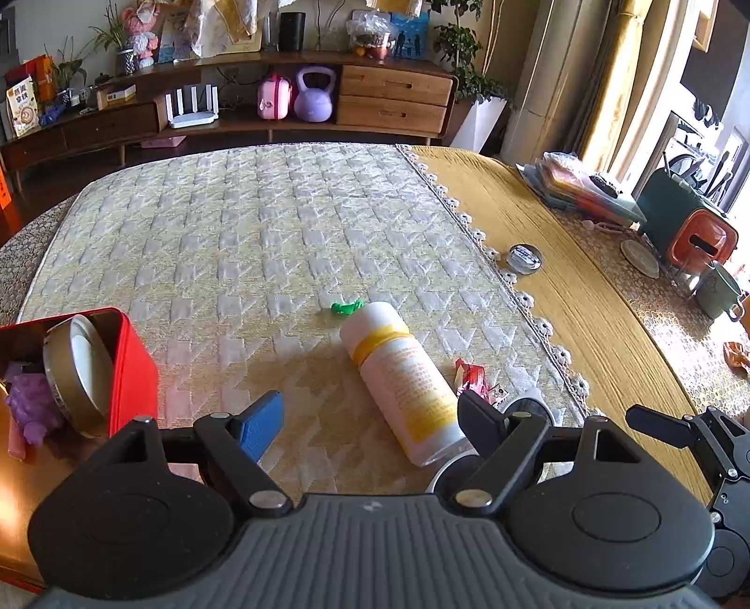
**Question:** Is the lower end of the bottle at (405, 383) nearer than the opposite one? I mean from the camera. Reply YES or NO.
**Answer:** YES

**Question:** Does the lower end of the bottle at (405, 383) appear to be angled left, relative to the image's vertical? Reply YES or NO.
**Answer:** NO

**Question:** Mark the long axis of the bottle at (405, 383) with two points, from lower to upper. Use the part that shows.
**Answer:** (446, 460) and (363, 305)

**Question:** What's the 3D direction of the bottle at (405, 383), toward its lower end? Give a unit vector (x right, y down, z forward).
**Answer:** (0.41, 0.73, -0.55)

